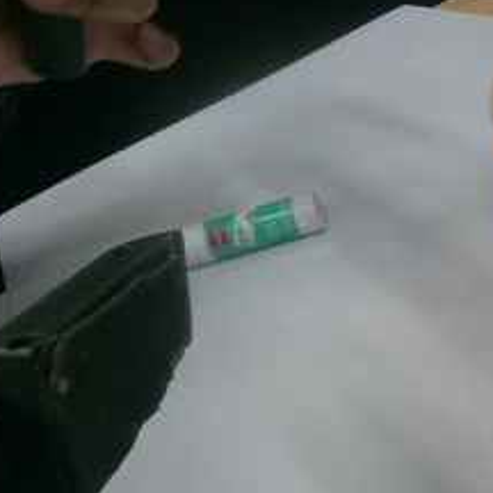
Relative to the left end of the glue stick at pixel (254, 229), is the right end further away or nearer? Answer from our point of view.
nearer
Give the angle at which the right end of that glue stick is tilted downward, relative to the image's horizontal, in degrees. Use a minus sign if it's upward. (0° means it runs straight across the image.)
-16
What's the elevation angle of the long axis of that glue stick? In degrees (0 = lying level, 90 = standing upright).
0°
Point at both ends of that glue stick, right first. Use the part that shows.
(321, 209) and (183, 250)
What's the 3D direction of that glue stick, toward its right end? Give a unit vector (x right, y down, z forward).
(0.92, -0.27, -0.28)
